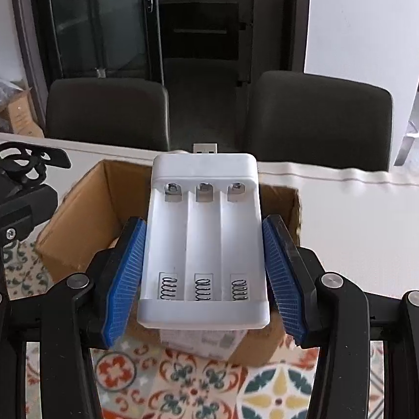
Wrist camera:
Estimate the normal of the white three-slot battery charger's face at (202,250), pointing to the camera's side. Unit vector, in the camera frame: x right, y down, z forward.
x=-0.03, y=-0.46, z=-0.89

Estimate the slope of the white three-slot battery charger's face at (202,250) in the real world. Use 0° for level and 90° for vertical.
18°

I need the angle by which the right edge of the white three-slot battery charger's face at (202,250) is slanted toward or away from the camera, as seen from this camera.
3° toward the camera

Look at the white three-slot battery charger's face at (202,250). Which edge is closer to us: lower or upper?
The lower edge

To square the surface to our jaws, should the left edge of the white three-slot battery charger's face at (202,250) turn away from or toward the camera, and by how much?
Turn it 3° toward the camera

